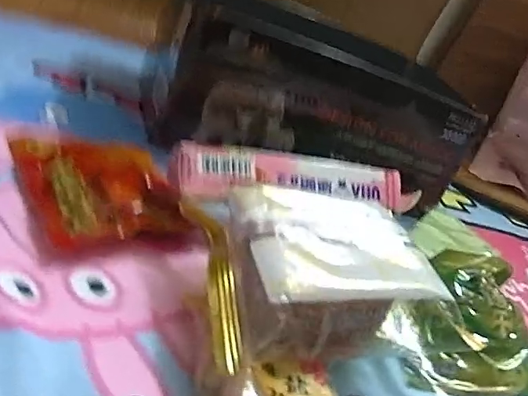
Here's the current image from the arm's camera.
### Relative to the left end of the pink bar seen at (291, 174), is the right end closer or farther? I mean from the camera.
Farther.

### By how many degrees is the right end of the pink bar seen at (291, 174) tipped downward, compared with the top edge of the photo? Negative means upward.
6

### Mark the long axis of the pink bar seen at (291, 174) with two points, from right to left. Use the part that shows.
(413, 188) and (169, 163)

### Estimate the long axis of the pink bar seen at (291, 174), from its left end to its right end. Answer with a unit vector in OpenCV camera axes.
x=0.90, y=0.07, z=0.43

